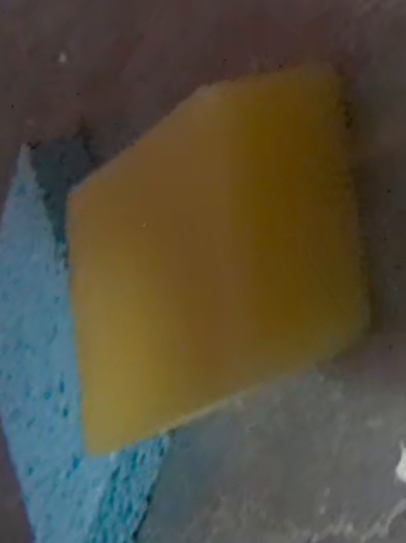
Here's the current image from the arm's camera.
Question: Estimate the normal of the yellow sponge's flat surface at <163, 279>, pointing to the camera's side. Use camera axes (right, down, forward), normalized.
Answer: x=-0.93, y=0.20, z=-0.31

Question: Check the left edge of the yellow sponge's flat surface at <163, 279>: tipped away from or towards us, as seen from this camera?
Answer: away

